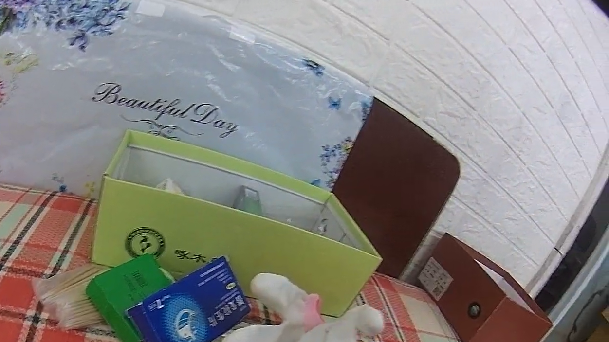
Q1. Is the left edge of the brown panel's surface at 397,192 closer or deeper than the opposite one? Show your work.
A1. Normal (right, down, forward): (0.33, 0.31, -0.89)
Result: closer

